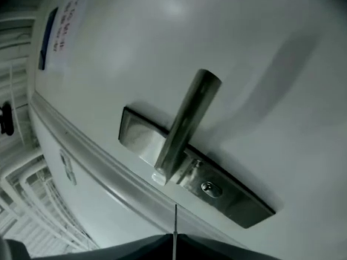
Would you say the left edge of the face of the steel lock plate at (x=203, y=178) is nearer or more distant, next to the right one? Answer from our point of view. more distant
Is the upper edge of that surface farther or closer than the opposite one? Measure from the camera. closer
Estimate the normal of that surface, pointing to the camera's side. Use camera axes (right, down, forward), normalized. x=-0.41, y=0.14, z=-0.90
